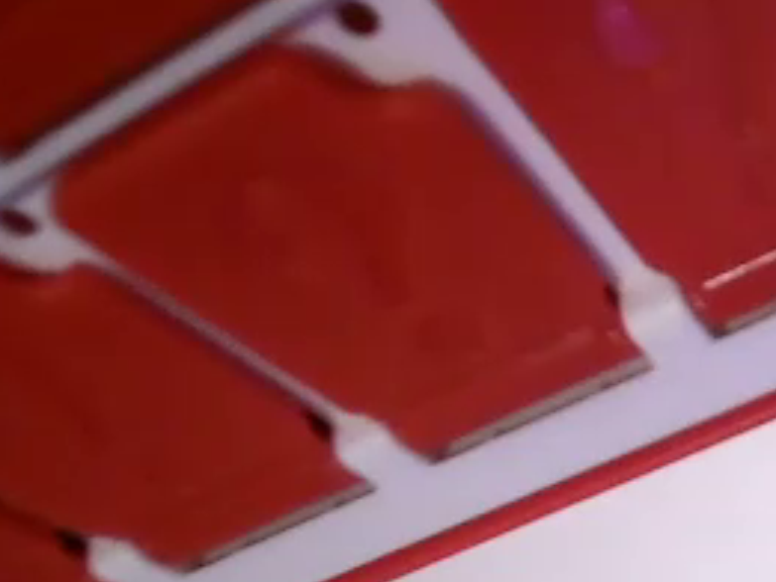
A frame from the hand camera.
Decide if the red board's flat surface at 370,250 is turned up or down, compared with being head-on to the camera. Down.
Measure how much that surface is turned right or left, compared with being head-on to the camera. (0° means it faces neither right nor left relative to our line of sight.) Left by 3 deg.
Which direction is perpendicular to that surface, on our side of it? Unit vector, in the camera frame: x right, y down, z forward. [-0.02, 0.68, -0.73]
